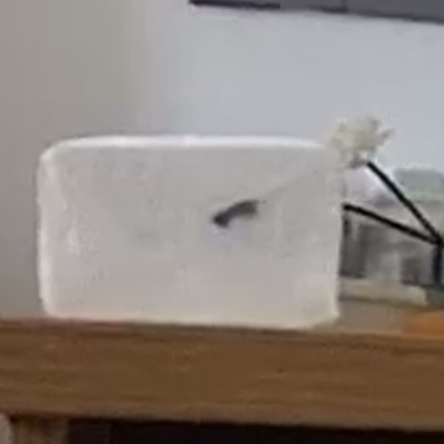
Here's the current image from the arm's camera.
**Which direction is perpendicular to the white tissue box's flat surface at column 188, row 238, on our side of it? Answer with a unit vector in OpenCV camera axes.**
[0.06, -0.16, -0.98]

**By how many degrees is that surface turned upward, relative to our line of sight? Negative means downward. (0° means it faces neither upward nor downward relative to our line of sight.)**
9

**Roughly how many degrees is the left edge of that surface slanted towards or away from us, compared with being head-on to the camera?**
towards by 2 degrees

